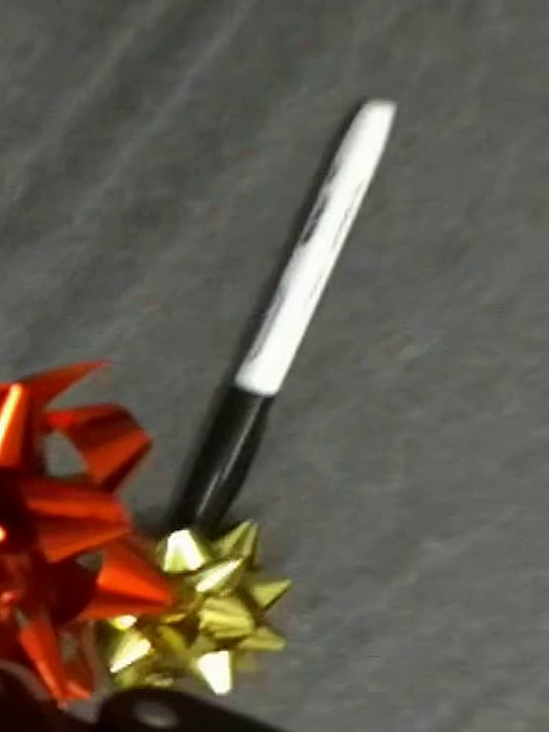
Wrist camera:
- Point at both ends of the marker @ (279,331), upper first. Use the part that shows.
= (382,99) and (189,534)
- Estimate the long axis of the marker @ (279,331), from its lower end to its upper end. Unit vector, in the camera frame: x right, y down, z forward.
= (0.34, -0.94, -0.03)
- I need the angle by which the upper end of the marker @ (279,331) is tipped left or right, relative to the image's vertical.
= right by 24°
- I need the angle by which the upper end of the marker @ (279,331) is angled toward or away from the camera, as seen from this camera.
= 0°
